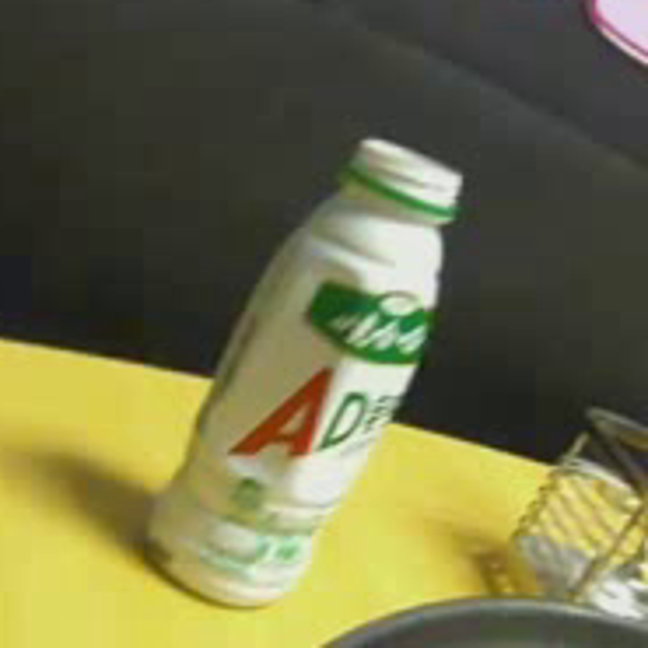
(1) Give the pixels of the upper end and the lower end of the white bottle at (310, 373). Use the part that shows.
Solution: (415, 154) and (194, 591)
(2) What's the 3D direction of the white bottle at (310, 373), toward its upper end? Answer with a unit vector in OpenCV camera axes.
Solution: x=0.41, y=-0.90, z=-0.17
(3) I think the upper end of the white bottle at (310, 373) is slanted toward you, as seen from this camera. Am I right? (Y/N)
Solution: Y
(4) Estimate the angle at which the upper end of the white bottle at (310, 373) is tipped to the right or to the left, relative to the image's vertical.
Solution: to the right by 27°
